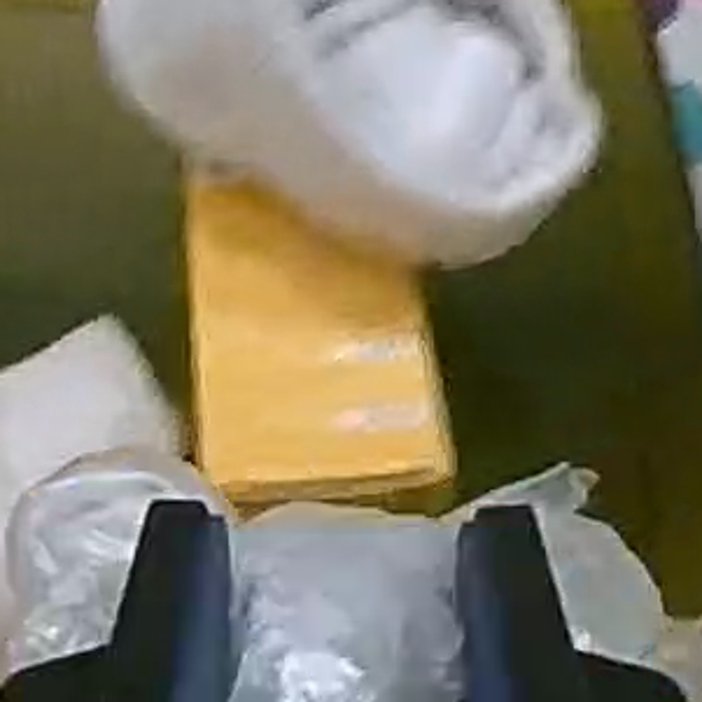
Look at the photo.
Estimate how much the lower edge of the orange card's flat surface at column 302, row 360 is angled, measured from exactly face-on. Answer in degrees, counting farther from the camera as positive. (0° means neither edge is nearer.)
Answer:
-34
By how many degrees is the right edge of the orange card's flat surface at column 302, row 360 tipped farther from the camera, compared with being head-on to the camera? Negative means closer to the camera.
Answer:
-1
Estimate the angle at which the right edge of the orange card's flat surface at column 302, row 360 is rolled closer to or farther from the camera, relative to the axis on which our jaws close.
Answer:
1° closer to the camera
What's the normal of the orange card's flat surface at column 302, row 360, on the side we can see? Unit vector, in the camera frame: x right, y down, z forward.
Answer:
(0.01, -0.56, -0.83)
